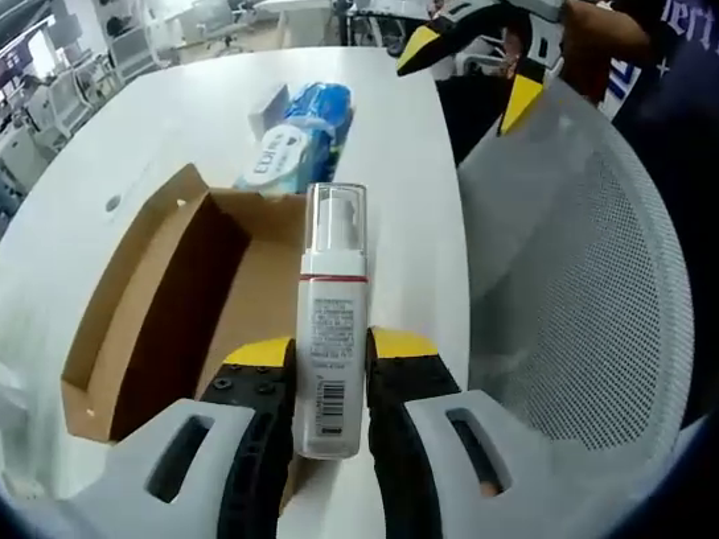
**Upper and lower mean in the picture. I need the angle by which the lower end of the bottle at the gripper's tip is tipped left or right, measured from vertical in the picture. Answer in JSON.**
{"direction": "left", "degrees": 3}

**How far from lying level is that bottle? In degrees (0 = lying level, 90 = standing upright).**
18°

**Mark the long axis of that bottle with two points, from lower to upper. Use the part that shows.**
x=325, y=459 and x=338, y=184

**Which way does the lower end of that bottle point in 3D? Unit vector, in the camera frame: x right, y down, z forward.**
[-0.02, 0.99, -0.15]

